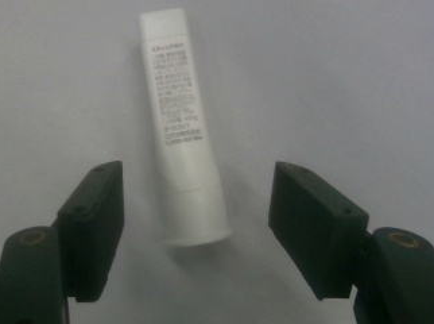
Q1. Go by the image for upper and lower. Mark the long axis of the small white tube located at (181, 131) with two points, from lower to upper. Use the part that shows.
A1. (203, 243) and (158, 11)

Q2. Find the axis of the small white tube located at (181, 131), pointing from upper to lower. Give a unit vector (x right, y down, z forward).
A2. x=0.20, y=0.97, z=-0.10

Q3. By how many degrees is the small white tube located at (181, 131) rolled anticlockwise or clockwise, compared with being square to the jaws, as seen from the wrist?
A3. 12° anticlockwise

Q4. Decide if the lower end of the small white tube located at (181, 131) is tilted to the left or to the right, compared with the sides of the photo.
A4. Right

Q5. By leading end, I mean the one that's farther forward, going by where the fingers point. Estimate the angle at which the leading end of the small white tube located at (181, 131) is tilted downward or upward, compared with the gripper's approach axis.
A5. 64° up

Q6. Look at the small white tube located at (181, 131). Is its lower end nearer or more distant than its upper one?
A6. Nearer

